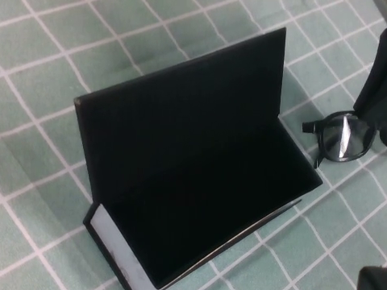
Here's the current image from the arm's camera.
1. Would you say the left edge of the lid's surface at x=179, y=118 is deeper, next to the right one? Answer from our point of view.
No
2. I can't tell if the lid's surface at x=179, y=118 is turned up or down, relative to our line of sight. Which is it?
Down
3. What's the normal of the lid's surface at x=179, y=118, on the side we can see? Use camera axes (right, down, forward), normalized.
[0.64, 0.47, -0.61]
